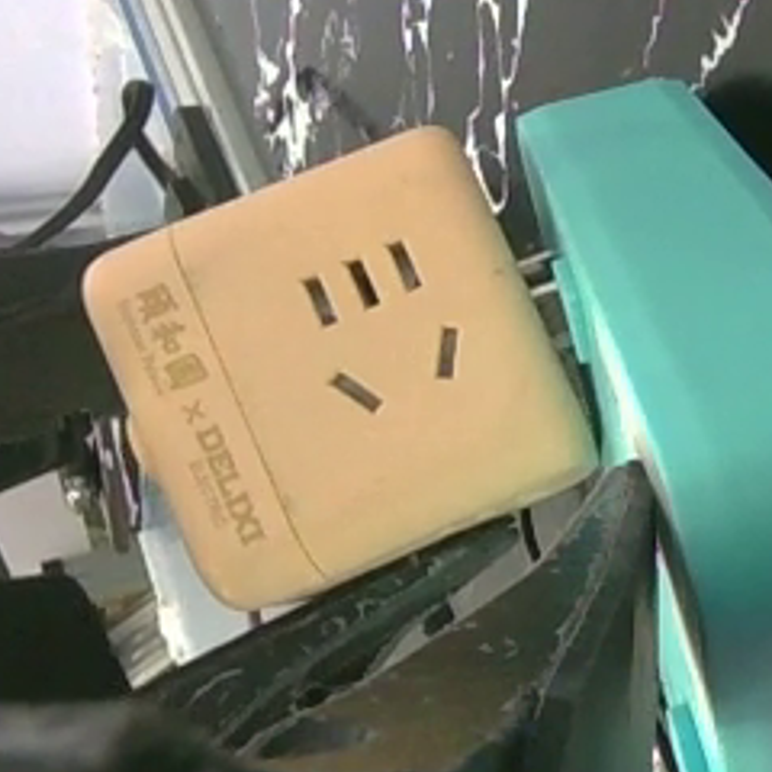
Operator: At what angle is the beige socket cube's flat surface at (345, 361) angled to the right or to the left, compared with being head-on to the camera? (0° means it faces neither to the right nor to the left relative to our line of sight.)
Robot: 11 deg left
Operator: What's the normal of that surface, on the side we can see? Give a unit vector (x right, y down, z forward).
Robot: [-0.15, -0.07, -0.99]
